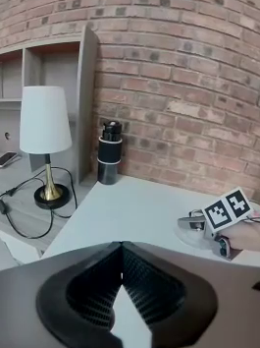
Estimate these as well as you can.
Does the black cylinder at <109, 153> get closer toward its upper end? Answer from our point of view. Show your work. Ends: upper <114, 121>; lower <105, 184>
Axis, lower to upper (right, down, forward): x=0.19, y=-0.88, z=-0.43
Result: yes
